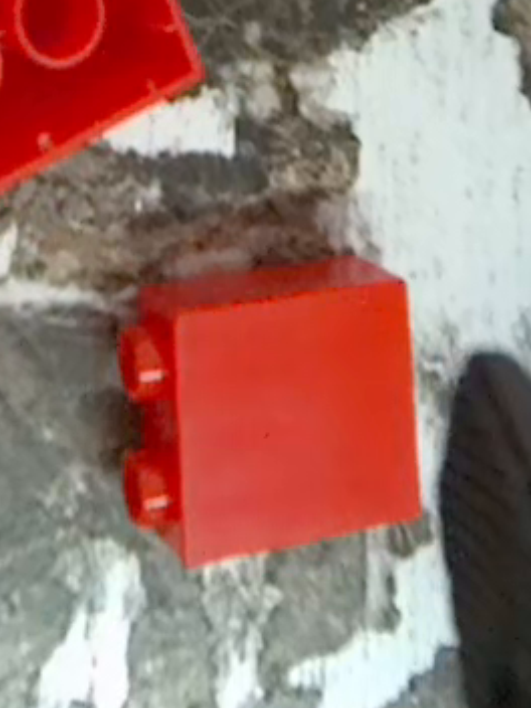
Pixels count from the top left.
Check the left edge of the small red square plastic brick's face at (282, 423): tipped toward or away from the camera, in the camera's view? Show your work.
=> Normal (right, down, forward): [0.43, 0.24, -0.87]
Result: Toward the camera.
